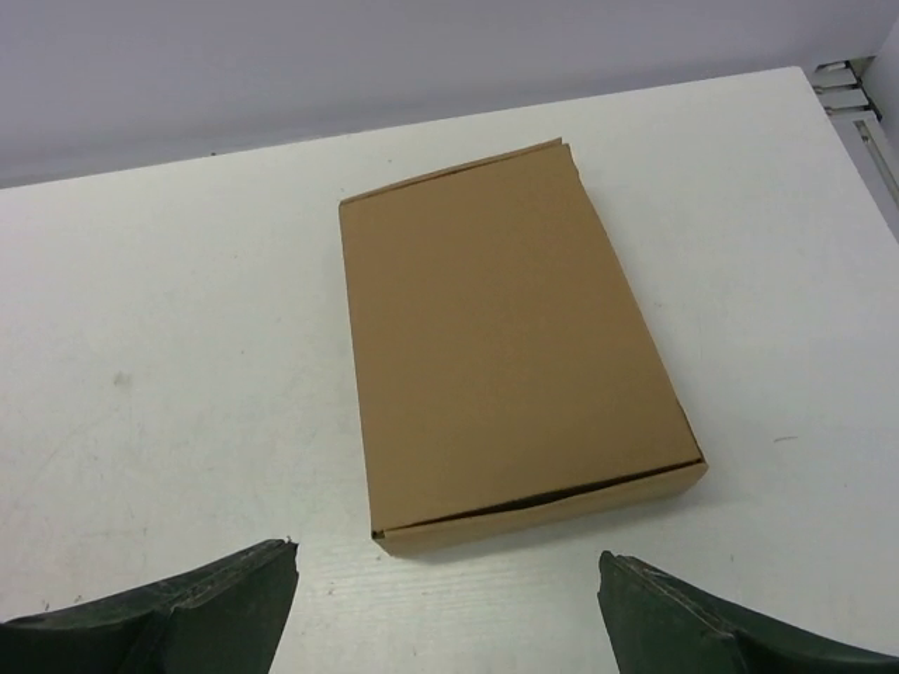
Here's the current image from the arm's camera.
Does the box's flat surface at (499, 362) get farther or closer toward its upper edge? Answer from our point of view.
Farther.
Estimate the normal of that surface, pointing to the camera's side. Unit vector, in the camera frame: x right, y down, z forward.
x=-0.15, y=-0.47, z=-0.87
